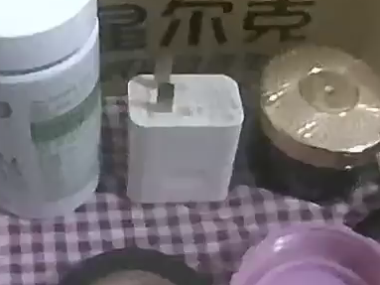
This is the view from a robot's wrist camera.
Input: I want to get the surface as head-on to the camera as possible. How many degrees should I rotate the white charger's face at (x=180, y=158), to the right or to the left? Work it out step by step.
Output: Normal (right, down, forward): (0.10, 0.73, -0.68)
Result: Turn it 8° to the left.
